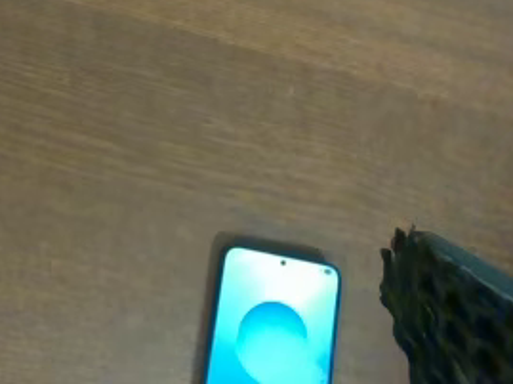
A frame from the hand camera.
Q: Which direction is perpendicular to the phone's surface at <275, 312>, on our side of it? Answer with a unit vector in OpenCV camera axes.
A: [0.33, -0.02, -0.95]
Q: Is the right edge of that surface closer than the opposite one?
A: Nope.
